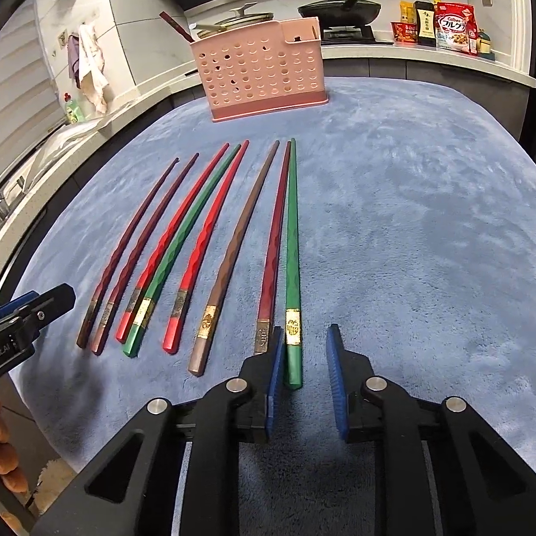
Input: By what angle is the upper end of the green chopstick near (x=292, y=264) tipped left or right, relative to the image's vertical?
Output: 0 degrees
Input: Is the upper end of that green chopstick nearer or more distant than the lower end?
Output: more distant
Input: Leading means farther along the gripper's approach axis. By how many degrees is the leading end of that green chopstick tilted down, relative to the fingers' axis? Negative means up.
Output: -37
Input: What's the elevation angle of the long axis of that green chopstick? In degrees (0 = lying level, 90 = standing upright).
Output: 1 degree
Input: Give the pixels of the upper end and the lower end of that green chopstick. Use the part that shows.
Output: (x=292, y=138) and (x=294, y=389)
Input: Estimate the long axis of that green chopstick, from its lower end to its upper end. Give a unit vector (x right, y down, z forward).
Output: (0.05, -0.78, 0.62)
